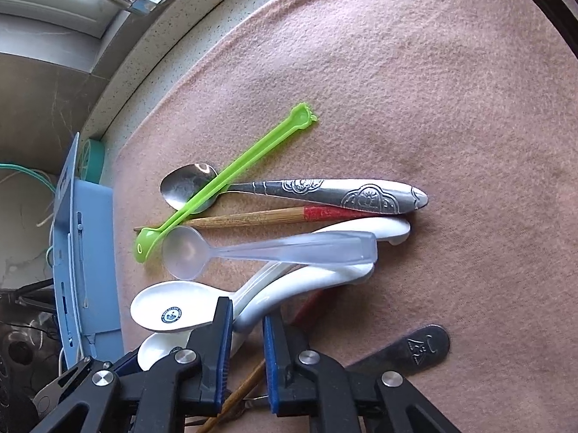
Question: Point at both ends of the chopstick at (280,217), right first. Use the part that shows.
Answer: (377,210) and (182,224)

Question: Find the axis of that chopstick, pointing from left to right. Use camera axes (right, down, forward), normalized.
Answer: (0.84, -0.06, -0.54)

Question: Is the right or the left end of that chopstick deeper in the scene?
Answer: left

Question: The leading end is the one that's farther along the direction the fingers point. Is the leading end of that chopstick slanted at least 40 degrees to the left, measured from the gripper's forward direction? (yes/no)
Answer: yes

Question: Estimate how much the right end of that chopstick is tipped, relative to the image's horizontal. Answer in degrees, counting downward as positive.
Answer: -4

